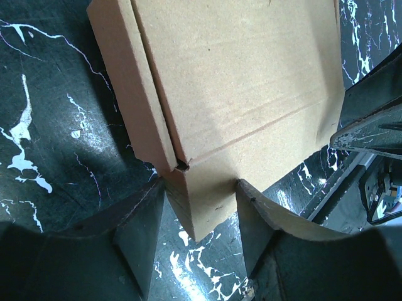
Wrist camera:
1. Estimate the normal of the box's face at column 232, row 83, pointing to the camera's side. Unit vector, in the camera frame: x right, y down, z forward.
x=0.58, y=0.04, z=-0.82
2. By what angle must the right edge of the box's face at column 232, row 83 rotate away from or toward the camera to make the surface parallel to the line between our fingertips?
Turn it toward the camera by 35 degrees
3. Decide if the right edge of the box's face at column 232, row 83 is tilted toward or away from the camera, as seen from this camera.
Away
